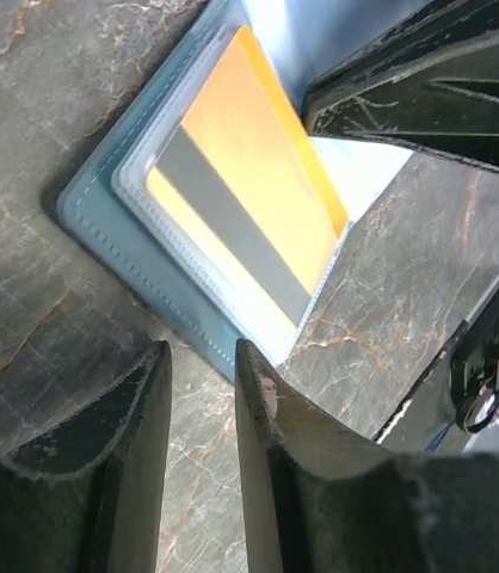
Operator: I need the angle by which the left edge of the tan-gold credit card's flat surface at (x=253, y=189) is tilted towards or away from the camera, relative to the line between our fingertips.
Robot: 44° towards
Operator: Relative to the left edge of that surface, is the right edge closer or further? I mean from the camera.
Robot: further
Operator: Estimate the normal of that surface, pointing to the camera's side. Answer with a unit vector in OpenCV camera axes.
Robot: (0.75, 0.21, -0.63)
